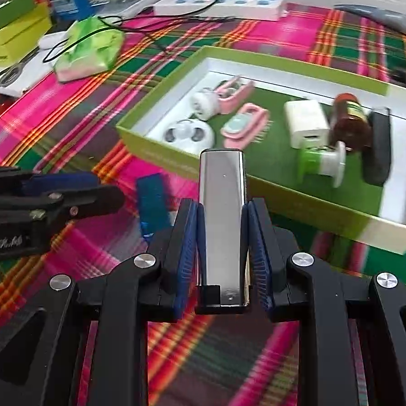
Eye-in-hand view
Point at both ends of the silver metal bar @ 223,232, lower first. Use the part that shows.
224,313 and 222,150

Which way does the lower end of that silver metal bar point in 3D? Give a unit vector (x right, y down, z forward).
[-0.02, 0.92, -0.40]

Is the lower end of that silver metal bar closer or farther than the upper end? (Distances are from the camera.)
closer

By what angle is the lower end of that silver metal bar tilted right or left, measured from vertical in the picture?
1° right

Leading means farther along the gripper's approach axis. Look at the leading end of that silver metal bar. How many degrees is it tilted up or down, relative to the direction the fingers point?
38° up

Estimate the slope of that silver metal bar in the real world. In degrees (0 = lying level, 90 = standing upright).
8°

